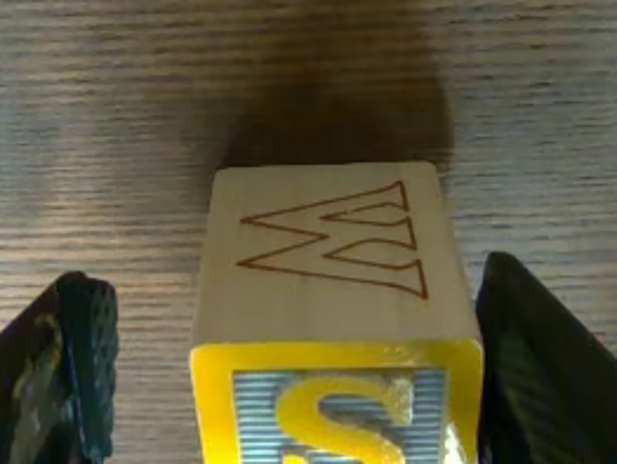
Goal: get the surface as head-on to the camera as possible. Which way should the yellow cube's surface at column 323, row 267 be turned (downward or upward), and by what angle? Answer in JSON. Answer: {"turn": "down", "degrees": 43}
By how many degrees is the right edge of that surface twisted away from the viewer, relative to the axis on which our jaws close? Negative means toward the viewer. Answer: -4
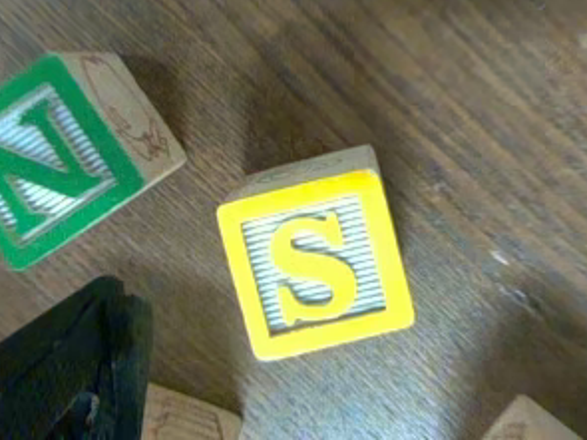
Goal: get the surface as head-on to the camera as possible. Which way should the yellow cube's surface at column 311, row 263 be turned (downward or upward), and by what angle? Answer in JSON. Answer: {"turn": "up", "degrees": 18}
